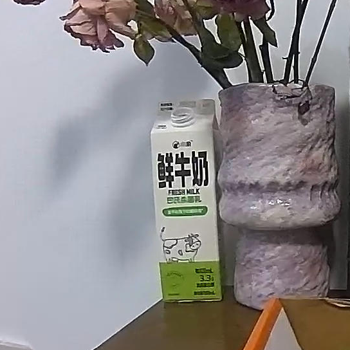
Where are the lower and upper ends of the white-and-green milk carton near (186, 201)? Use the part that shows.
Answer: (194, 301) and (181, 100)
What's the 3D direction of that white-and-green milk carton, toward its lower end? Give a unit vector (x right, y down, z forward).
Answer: [0.07, 1.00, 0.04]
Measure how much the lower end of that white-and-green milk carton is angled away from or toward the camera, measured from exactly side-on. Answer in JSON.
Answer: {"direction": "away", "degrees": 6}
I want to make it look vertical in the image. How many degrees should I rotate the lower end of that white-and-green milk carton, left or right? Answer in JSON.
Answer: {"turn": "left", "degrees": 4}
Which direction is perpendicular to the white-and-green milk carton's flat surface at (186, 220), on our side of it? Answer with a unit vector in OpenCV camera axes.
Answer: [-0.21, 0.06, -0.98]
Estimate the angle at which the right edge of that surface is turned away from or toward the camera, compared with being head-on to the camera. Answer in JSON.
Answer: {"direction": "toward", "degrees": 11}
